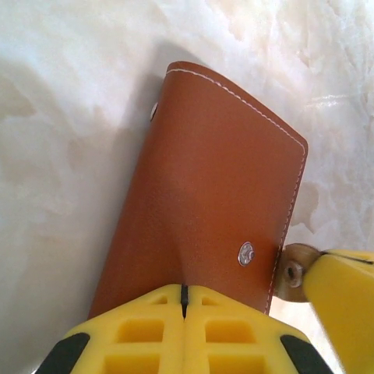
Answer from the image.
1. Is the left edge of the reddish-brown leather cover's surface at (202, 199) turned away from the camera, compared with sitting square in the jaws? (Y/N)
N
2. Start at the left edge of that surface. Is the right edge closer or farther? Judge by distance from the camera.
farther
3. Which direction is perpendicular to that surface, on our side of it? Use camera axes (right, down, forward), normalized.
[0.58, 0.08, -0.81]
